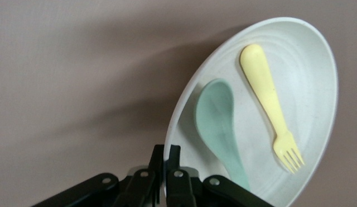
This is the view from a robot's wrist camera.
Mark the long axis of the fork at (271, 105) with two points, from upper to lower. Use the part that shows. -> (248, 45) and (296, 172)
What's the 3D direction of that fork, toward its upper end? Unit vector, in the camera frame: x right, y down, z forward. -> x=-0.46, y=-0.77, z=-0.44
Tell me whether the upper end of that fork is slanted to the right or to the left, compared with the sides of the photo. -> Left
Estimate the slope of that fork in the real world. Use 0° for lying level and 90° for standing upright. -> 3°
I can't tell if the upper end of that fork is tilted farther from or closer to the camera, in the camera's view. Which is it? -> Closer
